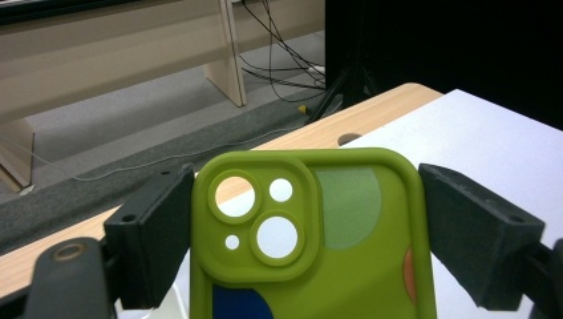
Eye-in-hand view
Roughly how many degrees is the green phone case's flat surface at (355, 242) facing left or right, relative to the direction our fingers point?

0°

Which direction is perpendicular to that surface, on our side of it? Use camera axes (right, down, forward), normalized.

x=0.00, y=-0.06, z=-1.00

